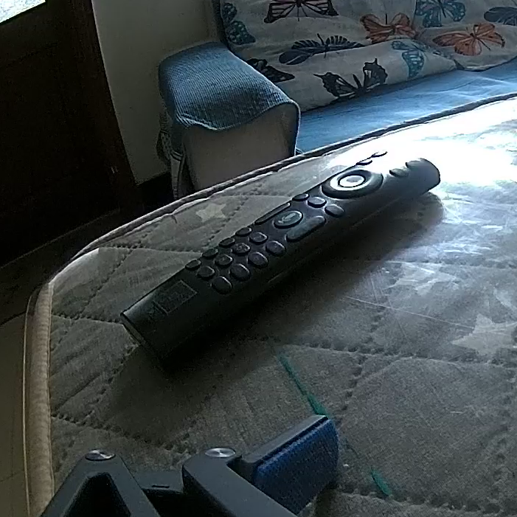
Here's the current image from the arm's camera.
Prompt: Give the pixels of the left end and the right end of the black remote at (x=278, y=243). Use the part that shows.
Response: (x=138, y=345) and (x=427, y=150)

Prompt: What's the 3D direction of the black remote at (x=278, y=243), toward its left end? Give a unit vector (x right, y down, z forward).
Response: [-0.78, 0.51, -0.37]

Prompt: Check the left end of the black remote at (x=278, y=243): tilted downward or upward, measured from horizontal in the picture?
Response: down

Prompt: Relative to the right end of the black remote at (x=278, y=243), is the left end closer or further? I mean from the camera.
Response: closer

